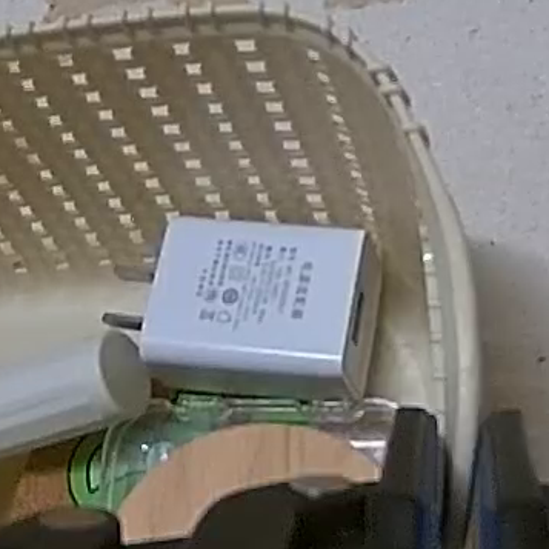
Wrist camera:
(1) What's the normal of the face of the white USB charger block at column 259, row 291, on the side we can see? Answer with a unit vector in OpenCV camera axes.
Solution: x=-0.26, y=-0.44, z=-0.86
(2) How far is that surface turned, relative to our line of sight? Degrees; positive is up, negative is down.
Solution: 26
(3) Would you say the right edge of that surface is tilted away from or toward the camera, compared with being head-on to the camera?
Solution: Toward.
